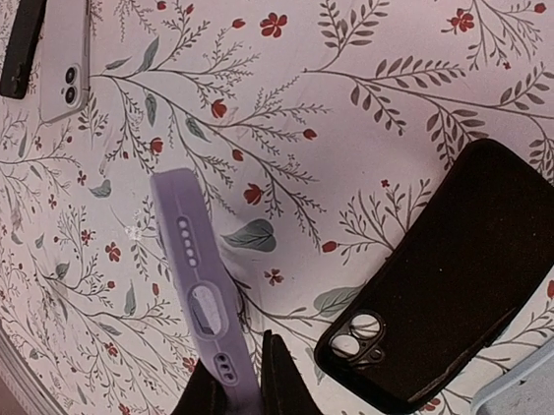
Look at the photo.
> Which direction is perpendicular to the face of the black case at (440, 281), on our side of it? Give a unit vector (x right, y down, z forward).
x=-0.37, y=0.11, z=-0.92
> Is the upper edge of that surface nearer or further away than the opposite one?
Nearer
